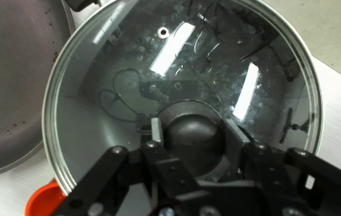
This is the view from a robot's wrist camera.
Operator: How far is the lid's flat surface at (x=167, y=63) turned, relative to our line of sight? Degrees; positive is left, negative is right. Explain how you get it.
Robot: Normal (right, down, forward): (0.13, 0.18, -0.98)
Result: -6
